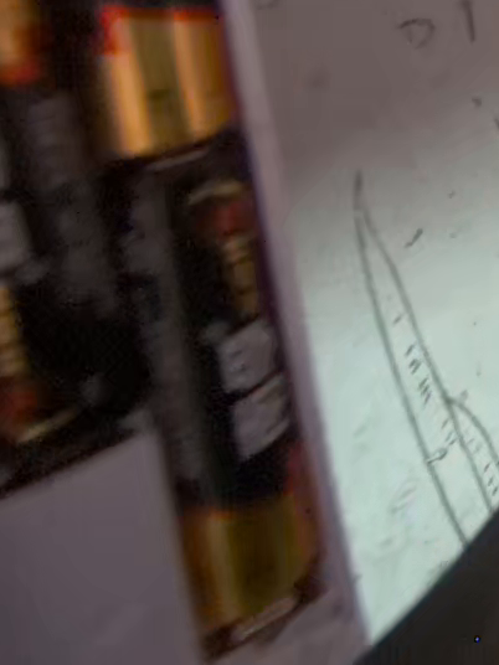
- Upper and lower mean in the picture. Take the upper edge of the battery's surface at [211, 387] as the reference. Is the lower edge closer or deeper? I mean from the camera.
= deeper
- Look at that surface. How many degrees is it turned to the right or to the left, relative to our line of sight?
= 20° to the right
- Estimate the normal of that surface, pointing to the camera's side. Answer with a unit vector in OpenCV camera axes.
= x=0.34, y=0.33, z=-0.88
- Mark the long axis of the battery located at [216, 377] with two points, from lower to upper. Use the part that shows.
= [265, 629] and [172, 147]
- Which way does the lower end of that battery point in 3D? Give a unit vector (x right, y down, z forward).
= x=0.25, y=0.87, z=0.42
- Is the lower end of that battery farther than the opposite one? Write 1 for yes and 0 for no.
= 1
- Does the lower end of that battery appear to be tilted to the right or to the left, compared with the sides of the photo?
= to the right
